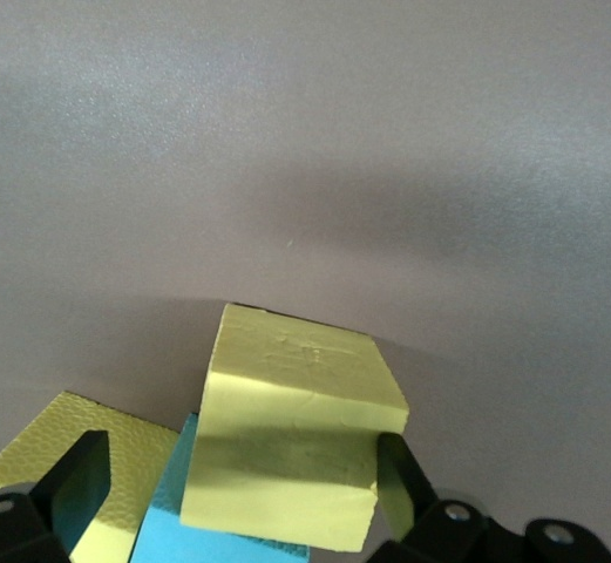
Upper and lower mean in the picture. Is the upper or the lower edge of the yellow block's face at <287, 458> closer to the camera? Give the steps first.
Normal (right, down, forward): x=0.08, y=0.24, z=-0.97
Result: The upper edge.
